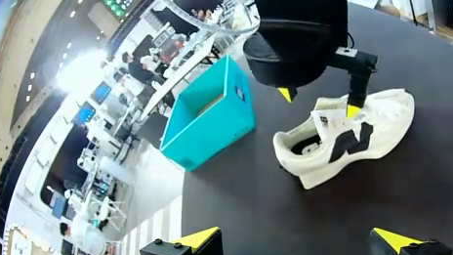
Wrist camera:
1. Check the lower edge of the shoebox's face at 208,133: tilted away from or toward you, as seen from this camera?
away
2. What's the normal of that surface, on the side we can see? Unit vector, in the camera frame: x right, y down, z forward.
[0.03, 0.62, -0.78]
